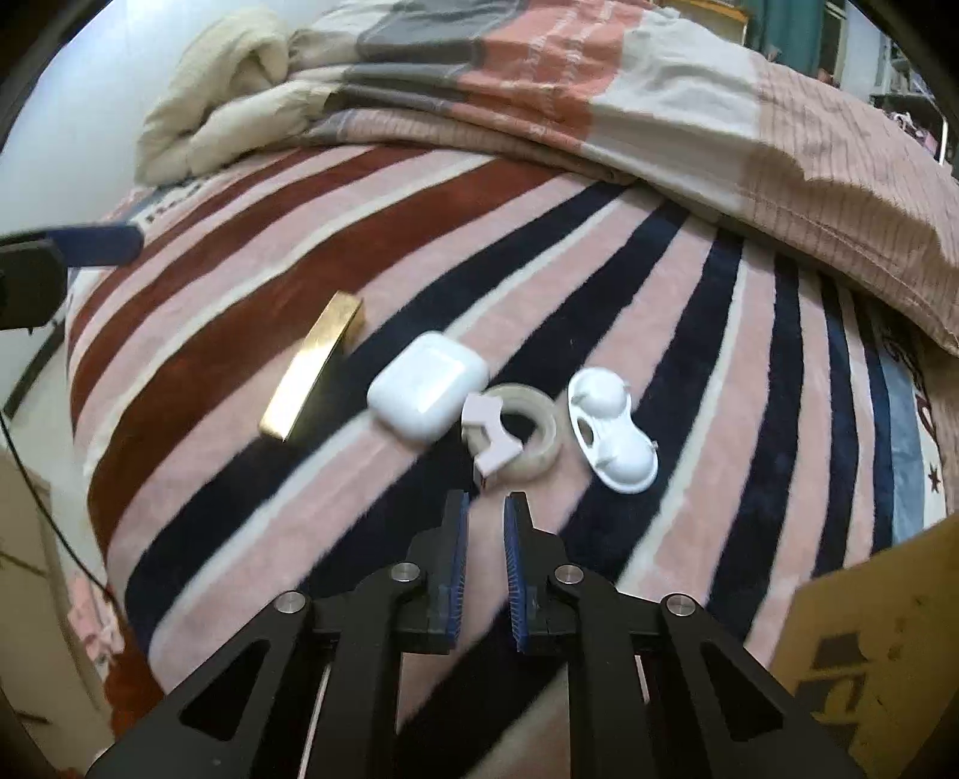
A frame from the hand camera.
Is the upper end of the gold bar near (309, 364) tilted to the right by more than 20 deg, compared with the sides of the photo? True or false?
True.

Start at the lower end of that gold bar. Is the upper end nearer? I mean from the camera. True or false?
False.

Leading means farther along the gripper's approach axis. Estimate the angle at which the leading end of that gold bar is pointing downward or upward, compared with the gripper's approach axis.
44 deg upward.

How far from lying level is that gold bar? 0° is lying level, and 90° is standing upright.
1 deg.

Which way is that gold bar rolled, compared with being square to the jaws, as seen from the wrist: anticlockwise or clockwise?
Clockwise.

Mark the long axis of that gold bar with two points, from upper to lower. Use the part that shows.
(356, 296) and (267, 435)

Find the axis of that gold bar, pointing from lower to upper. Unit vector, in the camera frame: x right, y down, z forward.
(0.29, -0.79, 0.53)

